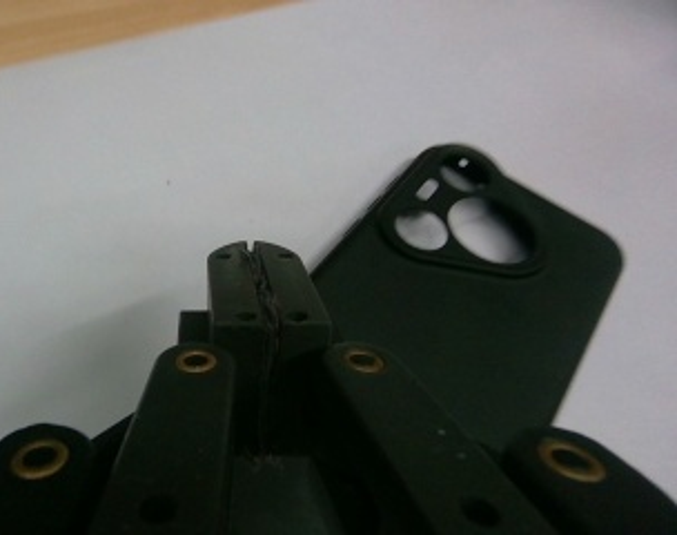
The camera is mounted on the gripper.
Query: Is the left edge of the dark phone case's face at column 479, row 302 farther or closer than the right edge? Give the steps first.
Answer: Normal (right, down, forward): (0.31, -0.52, -0.80)
Result: Closer
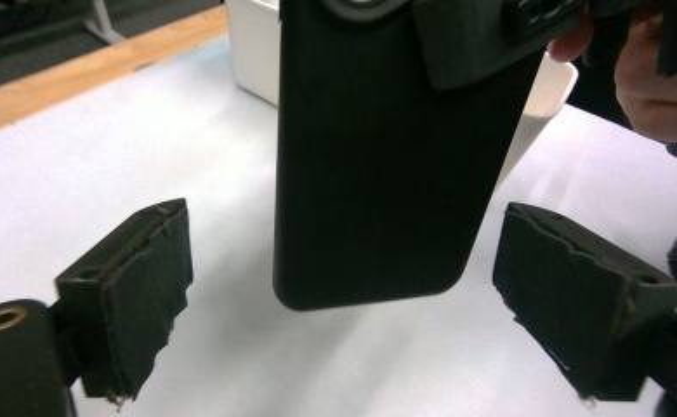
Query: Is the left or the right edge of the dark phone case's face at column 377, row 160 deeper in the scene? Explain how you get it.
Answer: Normal (right, down, forward): (0.26, 0.51, -0.82)
Result: Right
